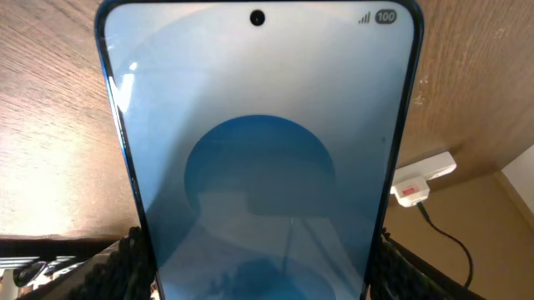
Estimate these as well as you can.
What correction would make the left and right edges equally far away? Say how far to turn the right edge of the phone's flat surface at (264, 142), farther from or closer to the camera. Turn it farther from the camera by 1 degree.
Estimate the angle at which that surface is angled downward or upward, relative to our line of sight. Down by 21 degrees.
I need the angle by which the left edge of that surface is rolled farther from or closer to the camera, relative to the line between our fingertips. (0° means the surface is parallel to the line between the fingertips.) 0 degrees.
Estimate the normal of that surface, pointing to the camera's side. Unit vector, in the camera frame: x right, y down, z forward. (-0.01, 0.38, -0.92)
